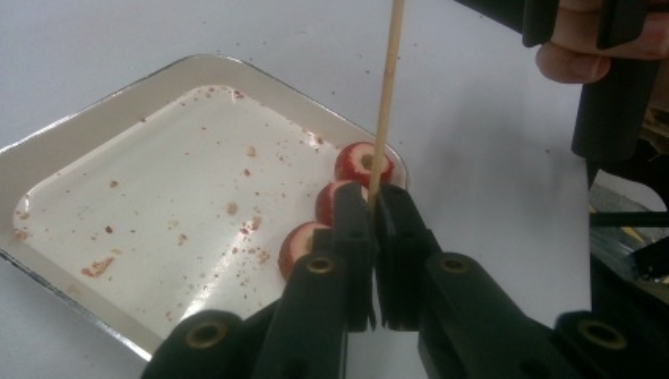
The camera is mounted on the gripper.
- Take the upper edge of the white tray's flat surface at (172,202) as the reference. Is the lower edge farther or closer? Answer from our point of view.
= closer
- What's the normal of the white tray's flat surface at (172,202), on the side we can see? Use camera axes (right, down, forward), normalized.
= x=0.26, y=-0.59, z=-0.77
